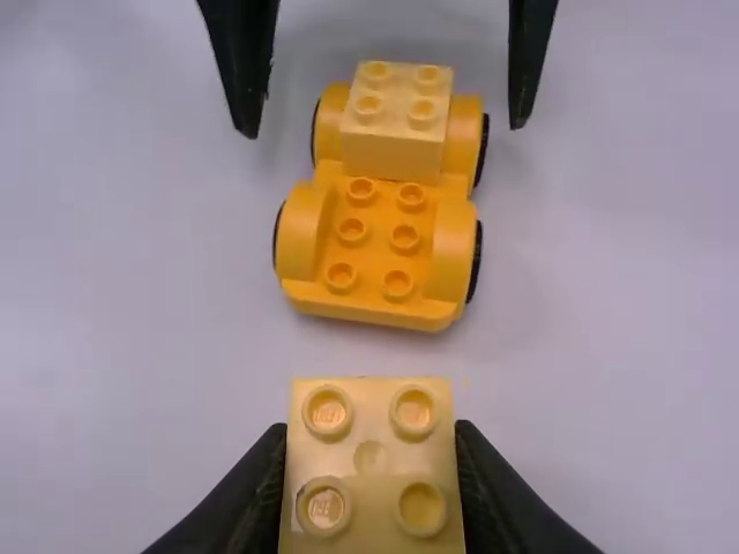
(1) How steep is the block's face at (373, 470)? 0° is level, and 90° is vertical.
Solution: 4 degrees.
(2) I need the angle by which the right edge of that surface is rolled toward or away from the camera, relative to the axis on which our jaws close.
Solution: 2 degrees away.
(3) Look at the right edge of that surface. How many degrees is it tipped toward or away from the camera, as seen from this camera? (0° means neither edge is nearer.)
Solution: 1 degree away.
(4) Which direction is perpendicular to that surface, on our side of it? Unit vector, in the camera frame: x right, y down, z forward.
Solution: x=0.01, y=-0.46, z=-0.89
